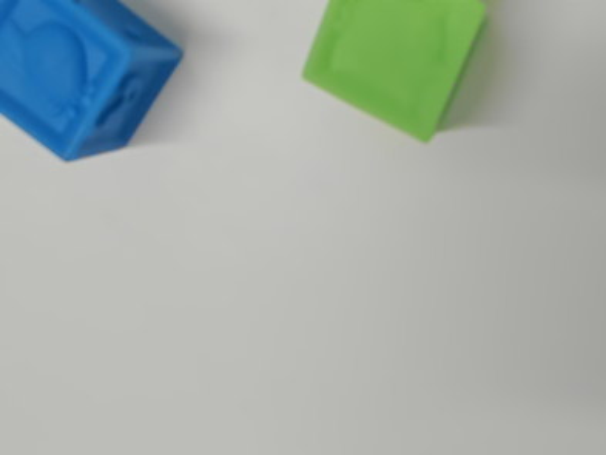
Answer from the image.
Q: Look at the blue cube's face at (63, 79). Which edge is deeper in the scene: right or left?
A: The left edge.
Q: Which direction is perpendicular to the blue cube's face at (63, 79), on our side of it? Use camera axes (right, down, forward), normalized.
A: x=-0.19, y=0.24, z=-0.95
